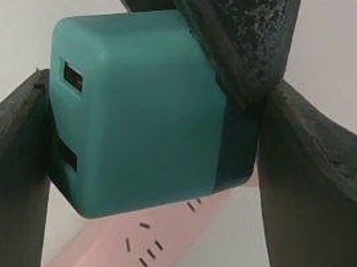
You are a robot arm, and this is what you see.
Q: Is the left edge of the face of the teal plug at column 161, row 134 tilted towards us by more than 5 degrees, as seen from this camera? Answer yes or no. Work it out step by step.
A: Normal (right, down, forward): [0.45, 0.38, -0.81]
Result: Yes
